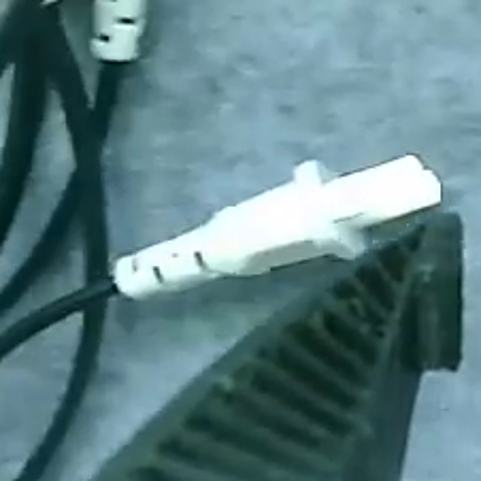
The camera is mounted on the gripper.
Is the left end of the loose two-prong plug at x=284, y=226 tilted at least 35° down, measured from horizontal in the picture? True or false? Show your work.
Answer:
Ends: left x=115, y=285; right x=436, y=172
Result: False.
